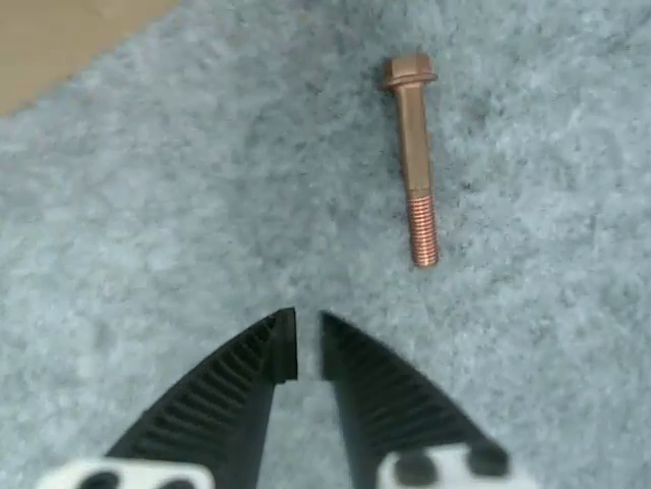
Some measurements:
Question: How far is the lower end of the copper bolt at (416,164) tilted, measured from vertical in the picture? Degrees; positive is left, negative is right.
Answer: -5

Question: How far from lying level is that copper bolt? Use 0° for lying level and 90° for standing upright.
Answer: 5°

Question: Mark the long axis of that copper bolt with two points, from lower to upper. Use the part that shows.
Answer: (426,266) and (406,55)

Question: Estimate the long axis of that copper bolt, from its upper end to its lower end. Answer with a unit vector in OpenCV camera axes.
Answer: x=0.14, y=0.97, z=0.22

